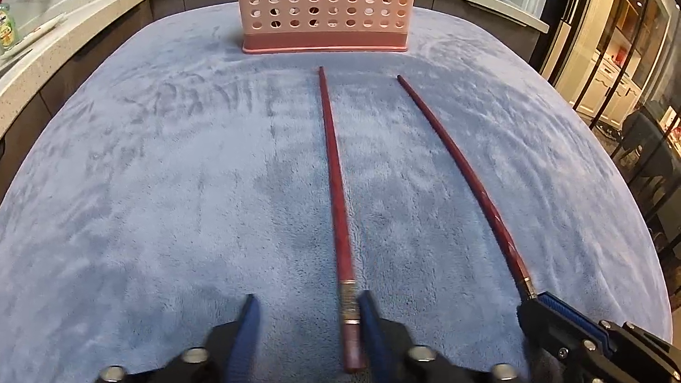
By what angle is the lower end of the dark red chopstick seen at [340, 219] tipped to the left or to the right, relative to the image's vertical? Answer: 6° to the right
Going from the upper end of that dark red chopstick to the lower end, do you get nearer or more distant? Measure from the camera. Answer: nearer
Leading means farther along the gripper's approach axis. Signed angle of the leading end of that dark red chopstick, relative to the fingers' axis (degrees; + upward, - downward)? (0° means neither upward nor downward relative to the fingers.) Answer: 42
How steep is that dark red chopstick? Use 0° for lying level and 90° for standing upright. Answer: 0°
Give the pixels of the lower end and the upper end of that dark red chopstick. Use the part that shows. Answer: [352, 372] and [320, 67]
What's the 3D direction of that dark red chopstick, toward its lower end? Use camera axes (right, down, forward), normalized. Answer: (0.09, 0.77, -0.63)
